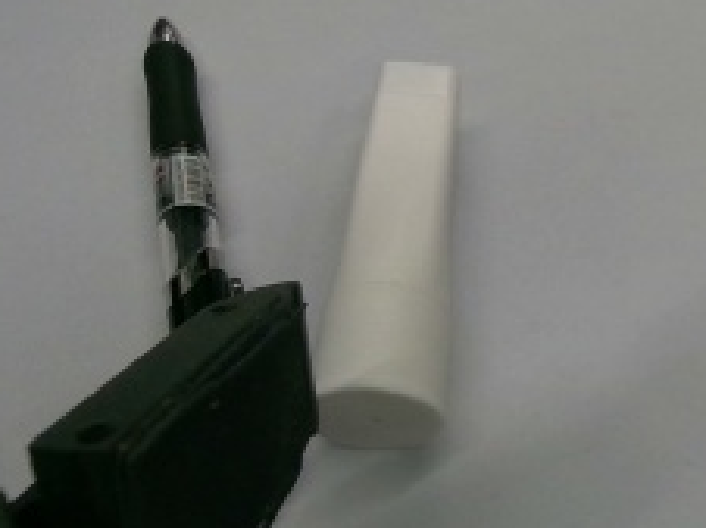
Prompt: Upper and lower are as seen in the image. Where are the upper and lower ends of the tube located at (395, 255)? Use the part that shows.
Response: (417, 61) and (374, 449)

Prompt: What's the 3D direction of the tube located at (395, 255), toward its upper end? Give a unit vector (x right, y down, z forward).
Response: (0.12, -0.80, 0.59)

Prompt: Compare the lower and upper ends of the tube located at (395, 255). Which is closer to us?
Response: lower

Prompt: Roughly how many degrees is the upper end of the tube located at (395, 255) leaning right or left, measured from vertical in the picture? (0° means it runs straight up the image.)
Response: right by 6°

